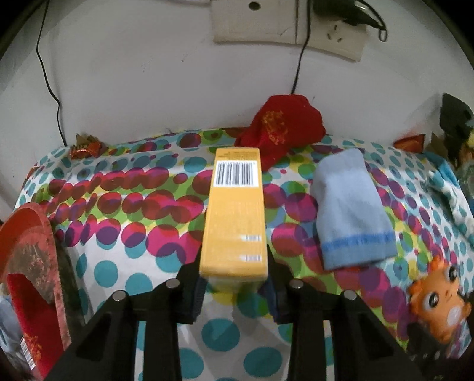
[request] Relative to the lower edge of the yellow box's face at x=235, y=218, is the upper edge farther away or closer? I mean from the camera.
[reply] farther away
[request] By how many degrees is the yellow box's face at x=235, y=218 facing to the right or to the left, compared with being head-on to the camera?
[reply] 3 deg to the left
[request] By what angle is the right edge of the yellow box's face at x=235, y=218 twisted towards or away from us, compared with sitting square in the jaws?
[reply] 4 deg towards us
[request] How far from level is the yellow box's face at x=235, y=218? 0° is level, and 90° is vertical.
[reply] 2 deg
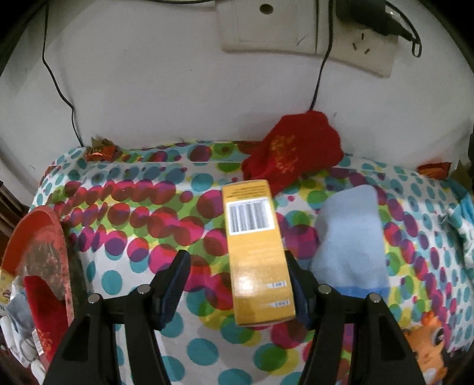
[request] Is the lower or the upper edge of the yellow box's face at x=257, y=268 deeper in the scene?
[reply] the upper edge
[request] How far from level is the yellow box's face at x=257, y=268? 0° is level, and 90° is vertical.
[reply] 5 deg
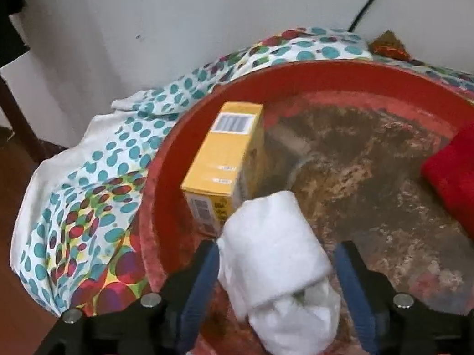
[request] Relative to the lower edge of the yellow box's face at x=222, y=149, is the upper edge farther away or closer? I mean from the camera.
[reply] farther away
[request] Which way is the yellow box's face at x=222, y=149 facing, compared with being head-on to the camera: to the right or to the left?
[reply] to the left
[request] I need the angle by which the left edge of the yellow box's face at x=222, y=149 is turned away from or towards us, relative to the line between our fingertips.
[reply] 1 deg away from us
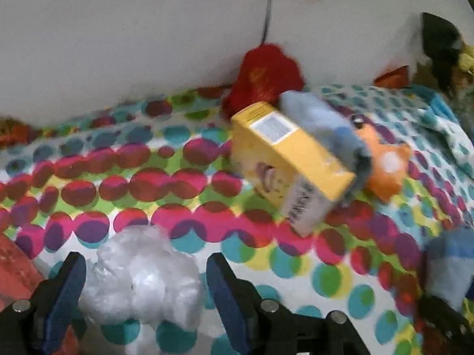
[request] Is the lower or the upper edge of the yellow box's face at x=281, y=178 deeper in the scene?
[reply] the lower edge
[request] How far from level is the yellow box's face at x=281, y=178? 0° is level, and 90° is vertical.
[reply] 90 deg
